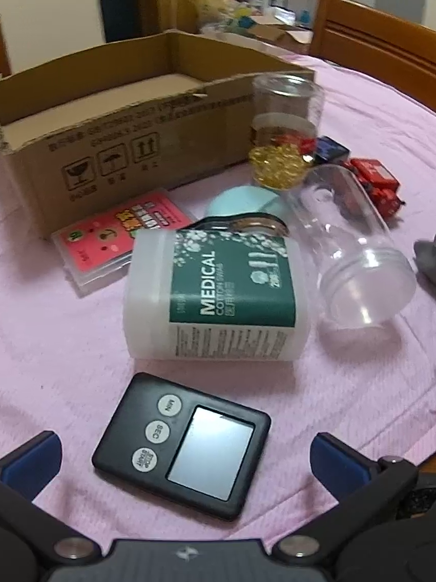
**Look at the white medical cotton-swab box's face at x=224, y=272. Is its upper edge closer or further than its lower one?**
Further

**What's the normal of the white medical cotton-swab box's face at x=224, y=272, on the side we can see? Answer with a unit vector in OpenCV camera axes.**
[0.07, -0.63, -0.77]

